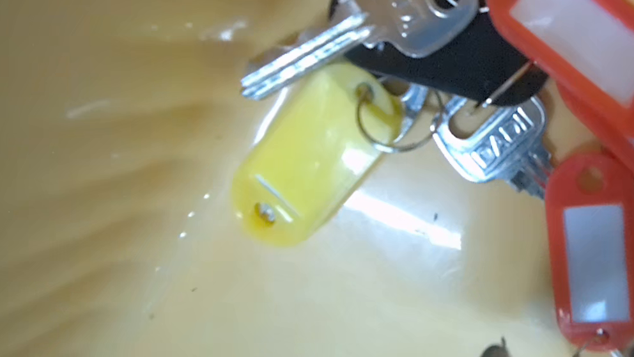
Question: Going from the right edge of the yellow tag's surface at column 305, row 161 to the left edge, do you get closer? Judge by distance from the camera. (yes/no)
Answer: No.

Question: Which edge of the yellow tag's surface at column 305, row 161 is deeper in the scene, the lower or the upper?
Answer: The lower edge.

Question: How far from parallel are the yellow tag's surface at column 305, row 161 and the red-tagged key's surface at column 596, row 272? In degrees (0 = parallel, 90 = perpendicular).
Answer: 8 degrees.

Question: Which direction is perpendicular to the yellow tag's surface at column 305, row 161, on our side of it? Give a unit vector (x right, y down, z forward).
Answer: [-0.40, 0.41, -0.82]

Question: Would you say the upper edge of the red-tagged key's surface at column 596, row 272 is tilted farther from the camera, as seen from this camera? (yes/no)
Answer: No.

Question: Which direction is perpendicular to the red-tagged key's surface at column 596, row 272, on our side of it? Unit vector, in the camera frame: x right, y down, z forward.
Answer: [-0.50, 0.31, -0.81]

